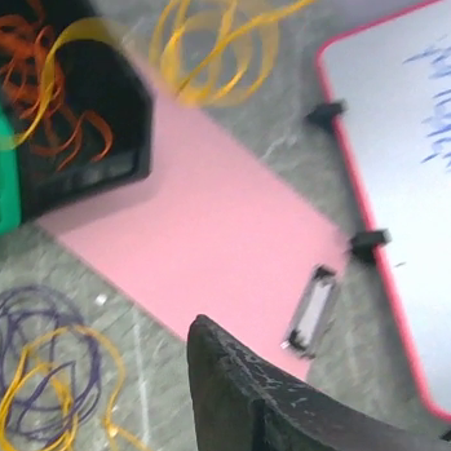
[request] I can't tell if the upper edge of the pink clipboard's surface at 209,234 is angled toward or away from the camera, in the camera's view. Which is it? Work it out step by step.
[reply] Normal (right, down, forward): x=0.56, y=-0.43, z=-0.71
Result: Away
